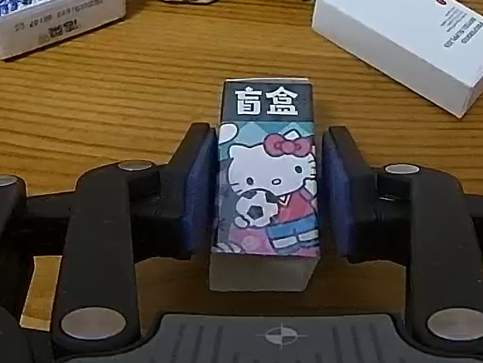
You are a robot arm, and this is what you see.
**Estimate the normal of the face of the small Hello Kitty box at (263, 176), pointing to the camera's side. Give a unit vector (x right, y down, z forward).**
x=-0.03, y=-0.50, z=-0.86

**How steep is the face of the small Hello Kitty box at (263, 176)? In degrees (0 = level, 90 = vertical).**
1 degree.

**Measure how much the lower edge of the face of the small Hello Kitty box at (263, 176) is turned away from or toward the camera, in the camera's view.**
31 degrees toward.

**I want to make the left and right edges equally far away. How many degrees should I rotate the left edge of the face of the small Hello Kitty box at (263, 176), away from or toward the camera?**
0 degrees.

